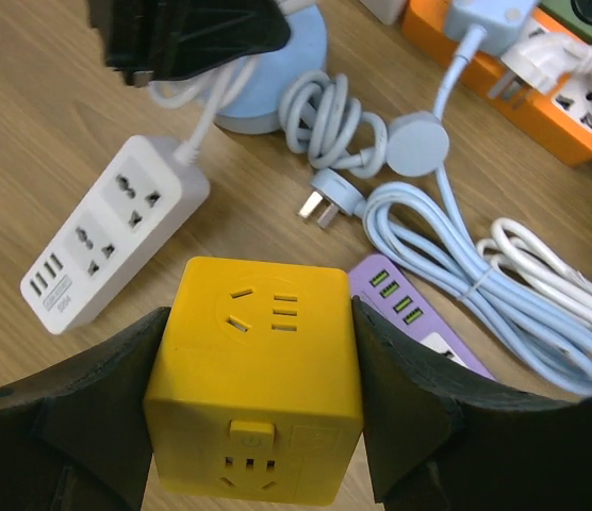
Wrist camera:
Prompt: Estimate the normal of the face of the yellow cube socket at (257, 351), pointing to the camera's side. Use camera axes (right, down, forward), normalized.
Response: x=0.10, y=-0.74, z=-0.67

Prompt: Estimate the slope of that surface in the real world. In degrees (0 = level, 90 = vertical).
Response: 47 degrees

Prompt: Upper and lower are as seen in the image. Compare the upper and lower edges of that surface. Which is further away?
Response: the upper edge

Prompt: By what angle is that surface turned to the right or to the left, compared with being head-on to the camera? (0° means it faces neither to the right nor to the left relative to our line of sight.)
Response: to the right by 3 degrees

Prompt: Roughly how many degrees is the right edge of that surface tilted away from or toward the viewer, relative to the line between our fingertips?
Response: away from the viewer by 5 degrees

